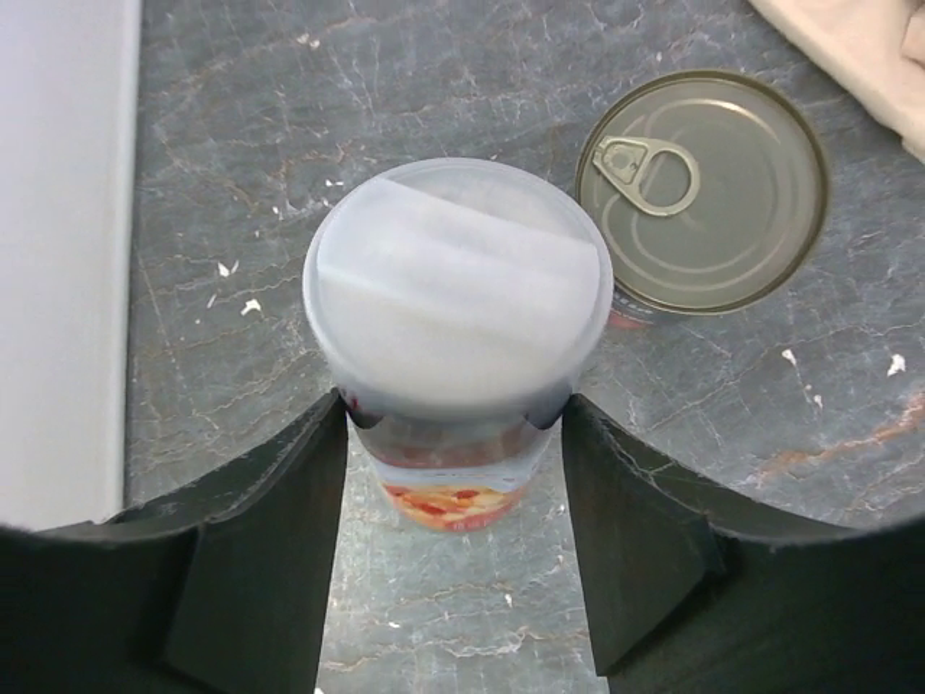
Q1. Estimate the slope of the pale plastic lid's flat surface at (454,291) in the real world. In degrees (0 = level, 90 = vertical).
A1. 13 degrees.

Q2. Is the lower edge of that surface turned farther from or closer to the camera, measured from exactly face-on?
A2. Closer.

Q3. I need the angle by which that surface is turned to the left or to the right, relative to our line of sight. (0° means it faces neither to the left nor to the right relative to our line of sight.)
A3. Right by 1 degree.

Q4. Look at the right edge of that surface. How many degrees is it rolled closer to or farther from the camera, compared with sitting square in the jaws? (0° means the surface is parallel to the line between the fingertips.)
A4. Farther by 1 degree.

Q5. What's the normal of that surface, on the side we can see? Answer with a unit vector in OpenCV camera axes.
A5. x=0.03, y=-0.19, z=-0.98

